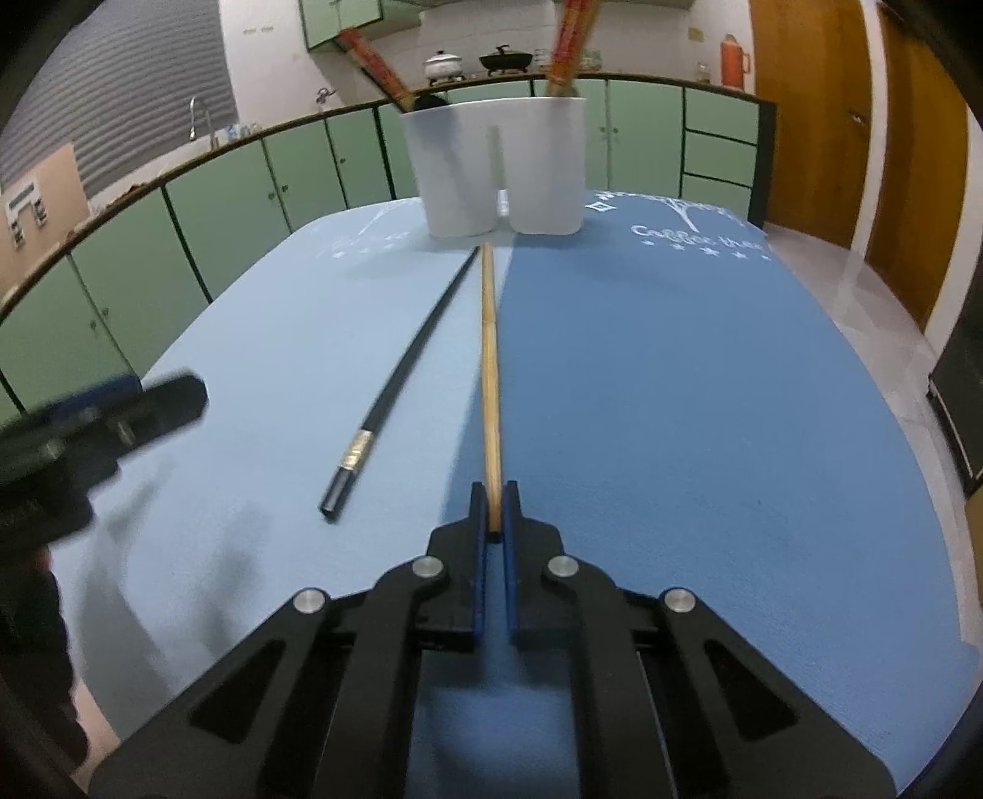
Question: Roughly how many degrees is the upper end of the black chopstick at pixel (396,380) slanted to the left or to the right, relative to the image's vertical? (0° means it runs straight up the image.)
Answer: Right by 30°

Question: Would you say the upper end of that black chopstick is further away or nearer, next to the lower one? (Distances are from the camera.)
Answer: Further away

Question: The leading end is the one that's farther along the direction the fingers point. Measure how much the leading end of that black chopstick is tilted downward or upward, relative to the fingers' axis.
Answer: Up by 32°

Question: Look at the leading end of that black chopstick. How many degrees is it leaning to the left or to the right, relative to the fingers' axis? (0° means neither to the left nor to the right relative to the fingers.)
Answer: Right by 15°

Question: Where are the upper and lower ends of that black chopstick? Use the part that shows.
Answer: (479,247) and (324,518)

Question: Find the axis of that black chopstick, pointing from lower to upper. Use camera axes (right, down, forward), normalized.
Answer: x=0.22, y=-0.70, z=0.68

